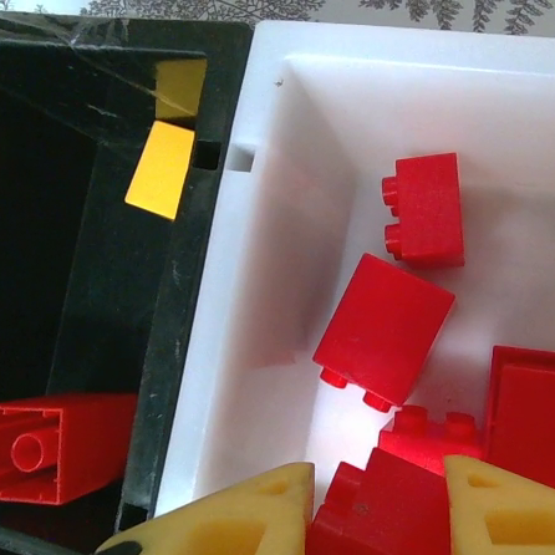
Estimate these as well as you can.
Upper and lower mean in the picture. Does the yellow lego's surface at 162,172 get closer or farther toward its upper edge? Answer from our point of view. farther
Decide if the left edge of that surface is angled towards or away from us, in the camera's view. away
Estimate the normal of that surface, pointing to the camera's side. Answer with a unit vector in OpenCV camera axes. (-0.38, -0.13, -0.91)
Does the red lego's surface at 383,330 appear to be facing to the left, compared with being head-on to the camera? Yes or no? yes
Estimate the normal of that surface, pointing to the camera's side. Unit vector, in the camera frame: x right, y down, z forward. (-0.35, -0.10, -0.93)
